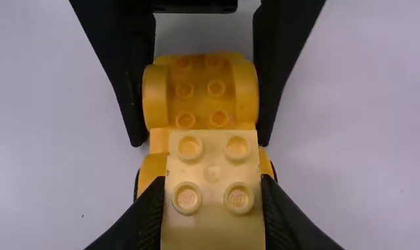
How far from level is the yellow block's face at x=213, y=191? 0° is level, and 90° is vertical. 2°
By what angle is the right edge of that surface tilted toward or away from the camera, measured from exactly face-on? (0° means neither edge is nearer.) 1° toward the camera
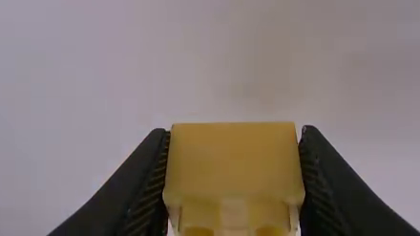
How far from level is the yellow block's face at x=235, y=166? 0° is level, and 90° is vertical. 75°
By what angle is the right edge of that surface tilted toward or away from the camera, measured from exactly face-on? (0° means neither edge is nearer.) 1° toward the camera
